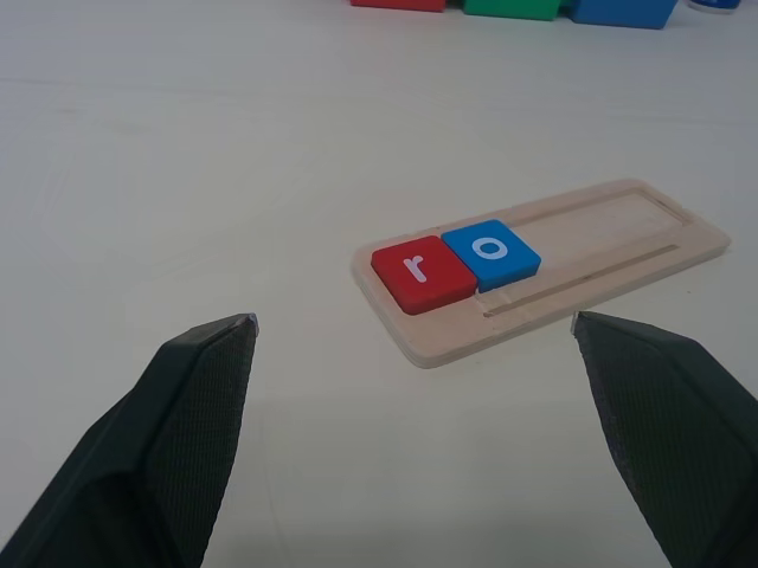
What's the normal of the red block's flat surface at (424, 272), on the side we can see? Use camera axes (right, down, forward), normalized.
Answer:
(0.03, -0.71, -0.70)
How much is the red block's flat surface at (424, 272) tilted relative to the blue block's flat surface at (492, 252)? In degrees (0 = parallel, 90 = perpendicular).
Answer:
2 degrees
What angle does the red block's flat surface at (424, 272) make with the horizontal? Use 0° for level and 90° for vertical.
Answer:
3 degrees
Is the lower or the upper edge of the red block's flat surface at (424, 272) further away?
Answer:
The upper edge
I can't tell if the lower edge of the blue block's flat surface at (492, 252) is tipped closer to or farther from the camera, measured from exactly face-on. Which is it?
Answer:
Closer to the camera
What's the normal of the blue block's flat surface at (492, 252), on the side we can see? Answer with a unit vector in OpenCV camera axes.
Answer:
(0.07, -0.70, -0.71)
